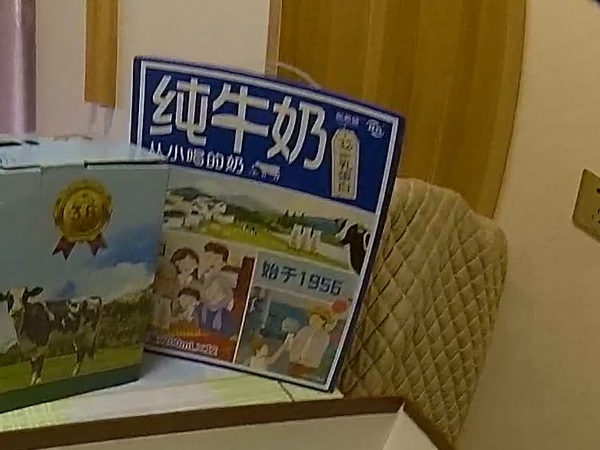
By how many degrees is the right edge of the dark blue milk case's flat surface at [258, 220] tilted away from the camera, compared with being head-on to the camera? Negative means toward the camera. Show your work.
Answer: Normal (right, down, forward): x=0.13, y=0.27, z=-0.95
Result: 4
